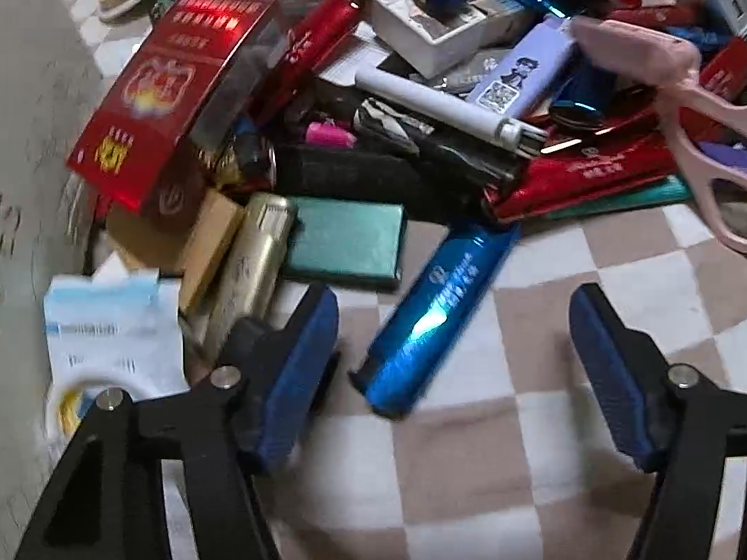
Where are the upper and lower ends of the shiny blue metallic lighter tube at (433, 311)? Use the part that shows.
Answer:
(497, 213) and (367, 407)
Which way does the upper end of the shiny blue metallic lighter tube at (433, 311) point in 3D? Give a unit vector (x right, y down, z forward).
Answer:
[0.58, -0.77, 0.24]
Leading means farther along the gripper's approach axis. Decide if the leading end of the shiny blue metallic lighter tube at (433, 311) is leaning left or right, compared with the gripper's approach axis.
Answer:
right
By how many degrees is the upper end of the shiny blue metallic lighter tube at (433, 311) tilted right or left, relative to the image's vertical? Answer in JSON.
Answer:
{"direction": "right", "degrees": 34}
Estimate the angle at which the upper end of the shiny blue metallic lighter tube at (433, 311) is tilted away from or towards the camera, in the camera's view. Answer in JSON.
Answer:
{"direction": "away", "degrees": 16}
